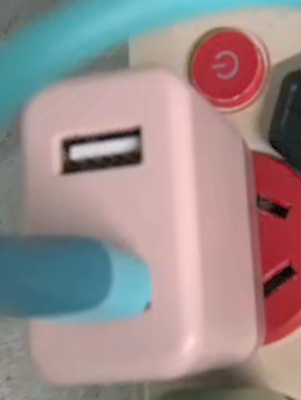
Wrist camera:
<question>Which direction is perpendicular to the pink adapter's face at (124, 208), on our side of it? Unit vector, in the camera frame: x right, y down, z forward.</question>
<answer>x=-0.25, y=-0.12, z=-0.96</answer>
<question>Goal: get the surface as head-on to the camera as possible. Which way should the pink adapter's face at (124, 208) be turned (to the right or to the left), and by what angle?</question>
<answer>Turn it 16 degrees right.</answer>
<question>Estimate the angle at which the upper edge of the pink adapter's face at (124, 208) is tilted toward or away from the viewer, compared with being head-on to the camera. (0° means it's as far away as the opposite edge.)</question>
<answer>7 degrees away.</answer>
